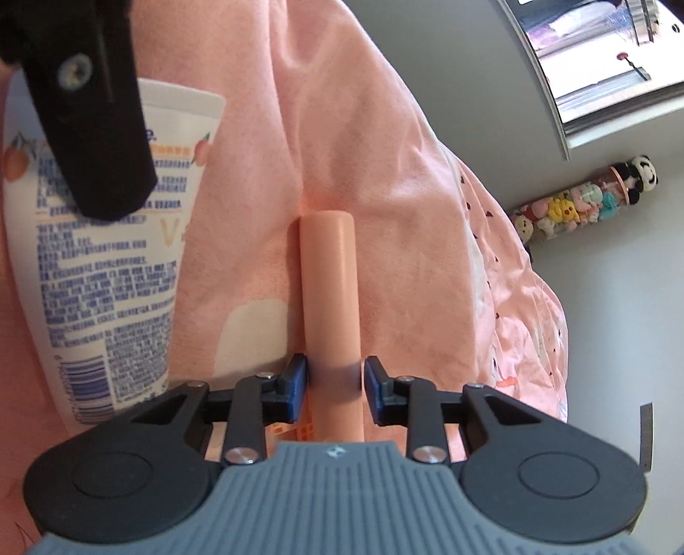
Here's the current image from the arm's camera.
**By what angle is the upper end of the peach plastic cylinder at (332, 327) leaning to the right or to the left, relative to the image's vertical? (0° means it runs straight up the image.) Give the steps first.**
Ends: upper (328, 210); lower (336, 442)
Result: 2 degrees left

